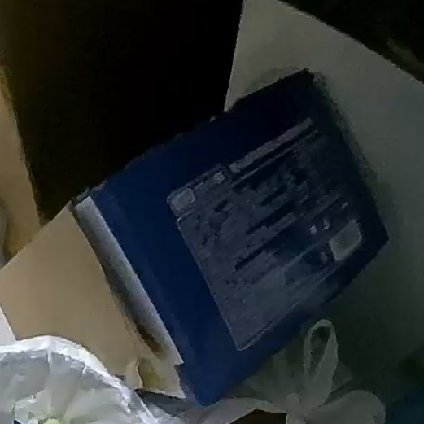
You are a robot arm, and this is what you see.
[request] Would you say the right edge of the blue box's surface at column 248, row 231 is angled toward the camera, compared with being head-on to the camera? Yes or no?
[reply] No
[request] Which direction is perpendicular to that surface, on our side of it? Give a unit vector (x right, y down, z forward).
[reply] (0.55, -0.15, -0.82)
